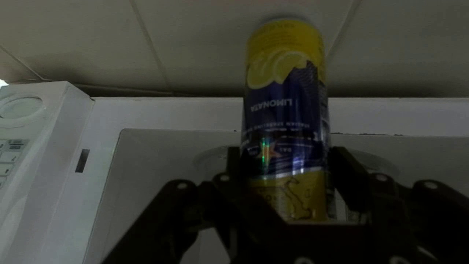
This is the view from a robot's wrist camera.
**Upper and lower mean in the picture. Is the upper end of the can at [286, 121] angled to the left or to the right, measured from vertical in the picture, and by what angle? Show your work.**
Ends: upper [282, 18]; lower [290, 221]
Result: 2° left

